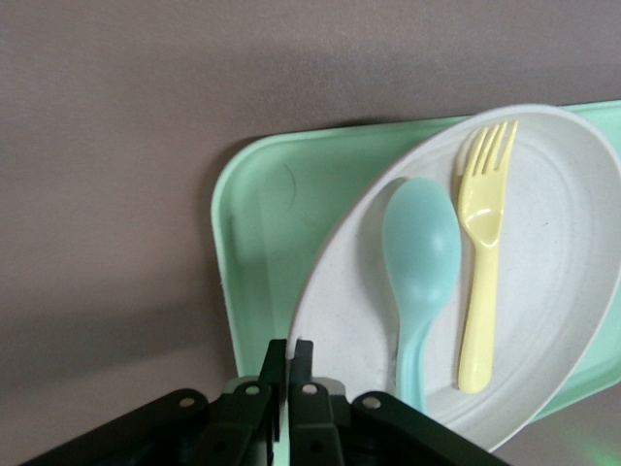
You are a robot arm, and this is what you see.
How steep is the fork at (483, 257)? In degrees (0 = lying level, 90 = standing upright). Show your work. Ends: upper (486, 123); lower (478, 394)
Axis, lower to upper (right, down, forward): [-0.15, -0.91, -0.37]
Up: [0.35, 0.32, -0.88]
Result: 1°
